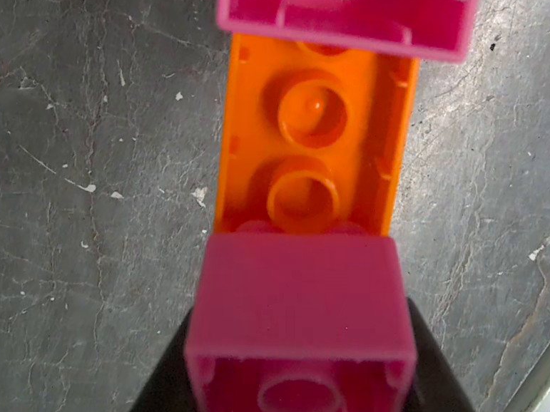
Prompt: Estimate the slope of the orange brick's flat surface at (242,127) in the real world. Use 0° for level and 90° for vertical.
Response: 2 degrees

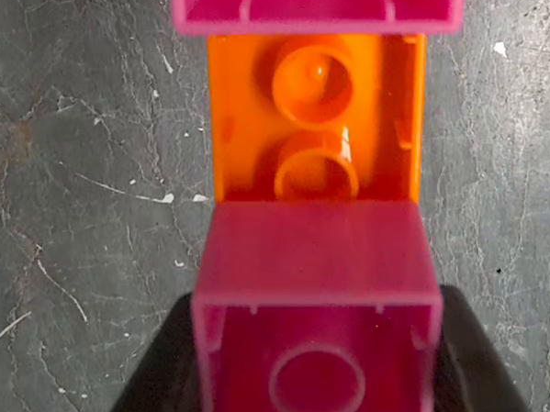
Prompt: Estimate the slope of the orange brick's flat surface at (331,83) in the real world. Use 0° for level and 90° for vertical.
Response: 3 degrees

